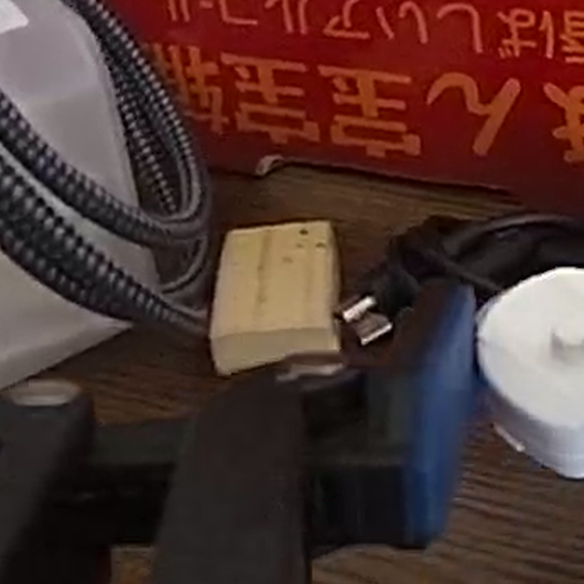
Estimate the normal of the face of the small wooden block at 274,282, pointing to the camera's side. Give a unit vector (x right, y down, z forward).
(-0.17, -0.75, -0.64)
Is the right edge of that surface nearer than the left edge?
yes
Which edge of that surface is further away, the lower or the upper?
the upper edge
